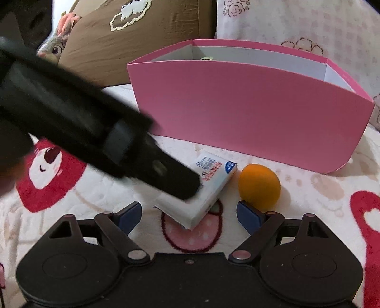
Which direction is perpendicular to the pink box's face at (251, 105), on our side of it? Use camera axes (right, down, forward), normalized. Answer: (-0.40, 0.65, -0.64)
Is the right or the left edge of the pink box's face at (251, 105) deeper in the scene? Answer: Left
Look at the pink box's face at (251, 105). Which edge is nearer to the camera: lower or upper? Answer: Upper
